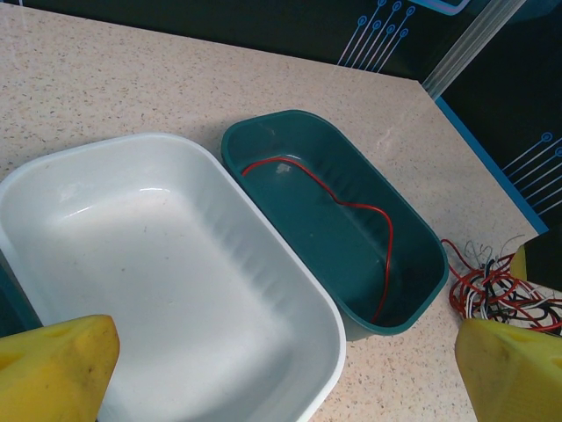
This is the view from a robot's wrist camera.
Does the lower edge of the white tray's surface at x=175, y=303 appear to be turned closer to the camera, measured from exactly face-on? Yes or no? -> Yes
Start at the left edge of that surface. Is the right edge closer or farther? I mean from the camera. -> Farther
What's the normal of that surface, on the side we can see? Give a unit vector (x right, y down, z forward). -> (0.39, -0.55, -0.74)
